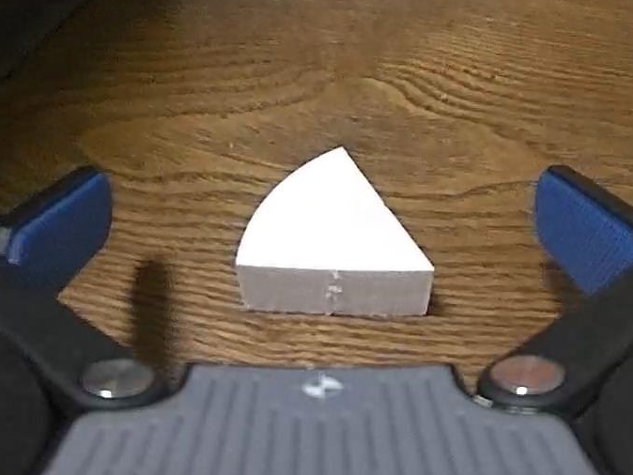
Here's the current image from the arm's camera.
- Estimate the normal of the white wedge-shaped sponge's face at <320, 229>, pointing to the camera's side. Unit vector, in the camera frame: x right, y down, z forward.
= x=0.03, y=-0.56, z=-0.83
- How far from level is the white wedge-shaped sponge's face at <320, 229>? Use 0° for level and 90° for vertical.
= 3°
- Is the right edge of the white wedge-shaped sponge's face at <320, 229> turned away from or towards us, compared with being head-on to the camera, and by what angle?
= away by 2°
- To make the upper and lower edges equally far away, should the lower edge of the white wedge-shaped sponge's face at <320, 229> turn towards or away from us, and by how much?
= turn it away from us by 35°
